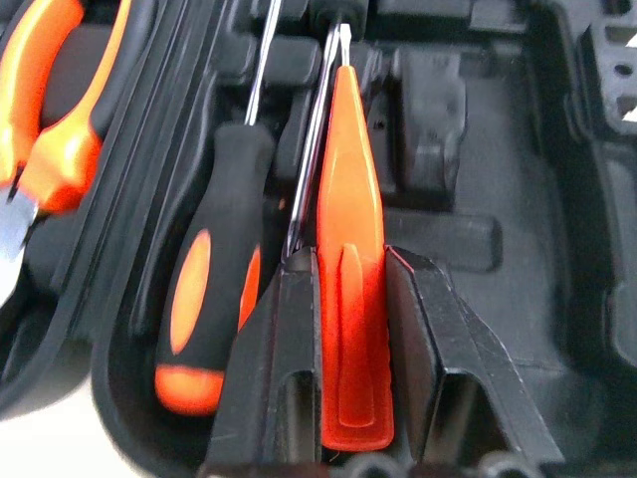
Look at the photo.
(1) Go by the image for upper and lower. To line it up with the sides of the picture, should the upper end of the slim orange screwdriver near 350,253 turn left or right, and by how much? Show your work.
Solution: Ends: upper 345,63; lower 354,450
Result: turn it right by 1°
